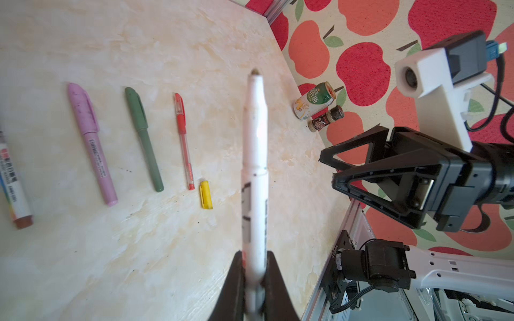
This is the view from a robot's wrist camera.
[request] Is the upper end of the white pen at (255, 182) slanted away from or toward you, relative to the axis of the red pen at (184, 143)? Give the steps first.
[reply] Ends: upper (255, 68); lower (254, 315)
Axis, lower to upper (right, down, forward): [0.01, -0.96, -0.28]
Other ends: upper (176, 93); lower (191, 190)
Other axis, lower to upper: [-0.23, -0.96, 0.17]
Result: toward
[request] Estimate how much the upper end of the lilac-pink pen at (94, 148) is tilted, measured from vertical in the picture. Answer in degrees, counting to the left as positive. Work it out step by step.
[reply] Ends: upper (75, 83); lower (111, 206)
Result: 16
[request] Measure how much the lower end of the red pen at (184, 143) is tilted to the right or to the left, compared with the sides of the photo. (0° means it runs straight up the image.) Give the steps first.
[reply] Ends: lower (191, 190); upper (176, 93)
Result: right by 8 degrees
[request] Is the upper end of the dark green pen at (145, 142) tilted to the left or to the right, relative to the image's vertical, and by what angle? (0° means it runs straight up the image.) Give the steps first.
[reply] Ends: upper (130, 87); lower (160, 191)
Result: left by 16 degrees
